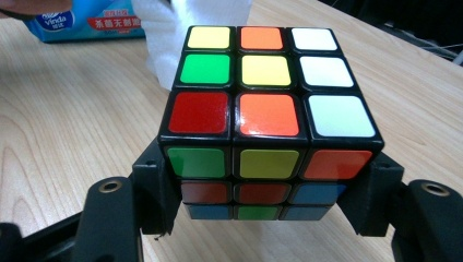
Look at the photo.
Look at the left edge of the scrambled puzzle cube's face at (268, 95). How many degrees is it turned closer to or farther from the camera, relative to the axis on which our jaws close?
0°
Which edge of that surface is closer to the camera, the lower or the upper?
the lower edge
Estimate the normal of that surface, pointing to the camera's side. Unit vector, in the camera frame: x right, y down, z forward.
(0.00, -0.57, -0.82)
